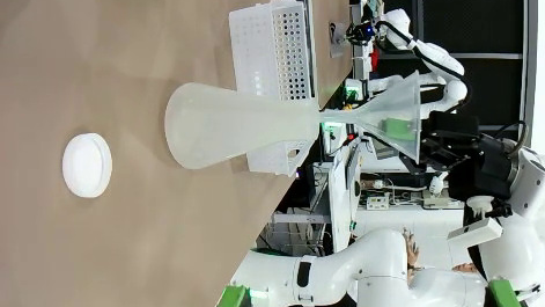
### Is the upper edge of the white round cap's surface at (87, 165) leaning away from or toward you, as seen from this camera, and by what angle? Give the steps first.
Normal (right, down, forward): (0.95, -0.02, -0.31)
Result: 2° away.

